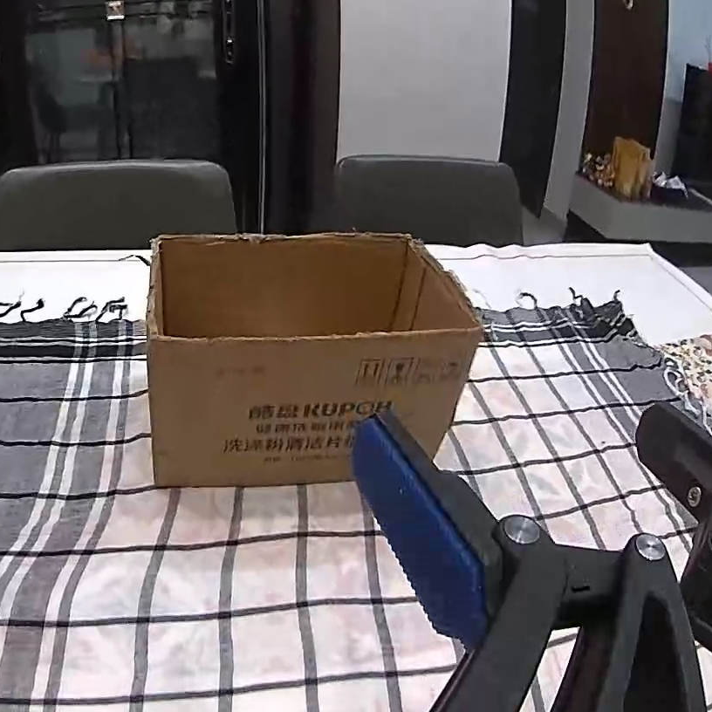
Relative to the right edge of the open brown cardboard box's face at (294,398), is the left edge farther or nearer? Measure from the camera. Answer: nearer
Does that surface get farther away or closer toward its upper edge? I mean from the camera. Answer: closer
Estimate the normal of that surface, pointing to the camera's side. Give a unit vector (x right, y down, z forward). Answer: (0.25, 0.63, -0.74)
